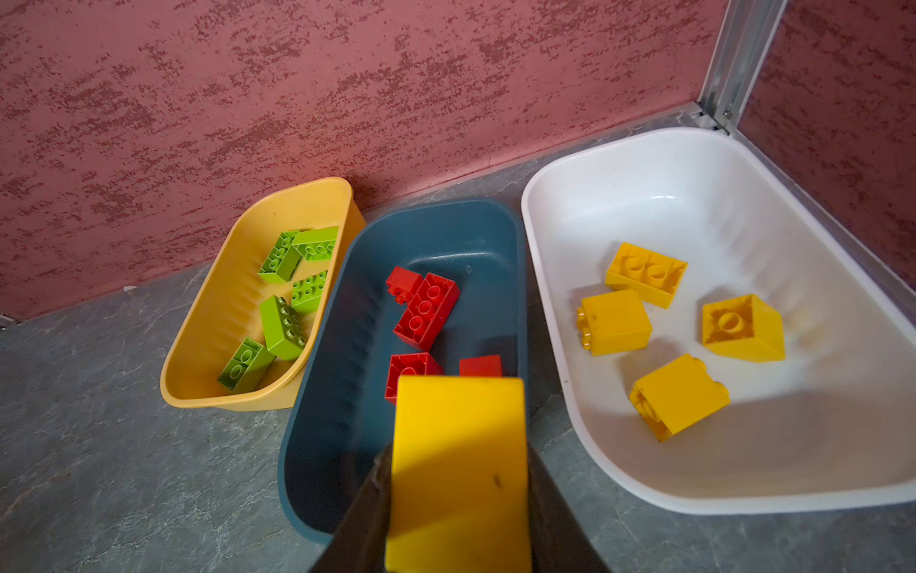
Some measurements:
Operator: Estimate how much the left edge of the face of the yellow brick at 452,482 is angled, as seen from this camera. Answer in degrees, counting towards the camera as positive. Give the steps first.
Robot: Normal (right, down, forward): x=-0.03, y=-0.29, z=-0.96
Result: -3
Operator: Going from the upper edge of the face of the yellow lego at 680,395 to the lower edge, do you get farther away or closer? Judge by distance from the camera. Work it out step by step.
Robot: Normal (right, down, forward): x=-0.26, y=-0.51, z=-0.82
Result: Closer
